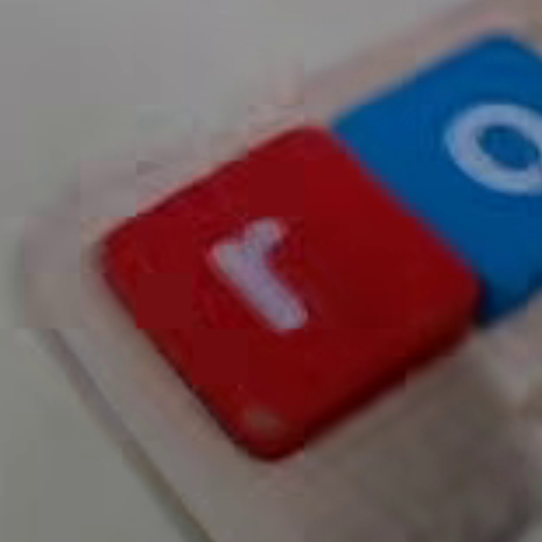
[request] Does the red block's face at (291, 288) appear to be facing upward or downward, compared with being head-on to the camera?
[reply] up
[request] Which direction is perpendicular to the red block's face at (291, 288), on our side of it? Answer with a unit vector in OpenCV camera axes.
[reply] x=0.05, y=-0.56, z=-0.83
